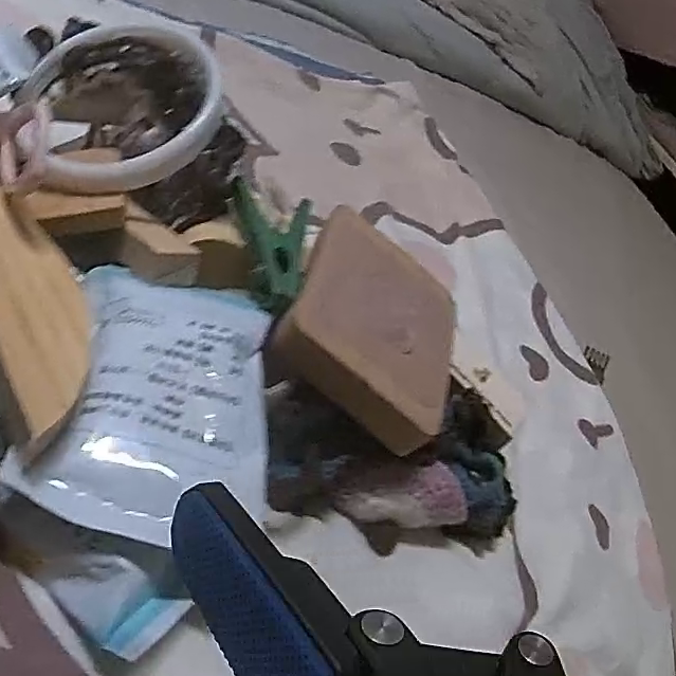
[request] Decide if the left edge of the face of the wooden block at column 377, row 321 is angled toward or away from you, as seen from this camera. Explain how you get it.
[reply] Normal (right, down, forward): (0.59, -0.50, -0.64)
Result: Toward
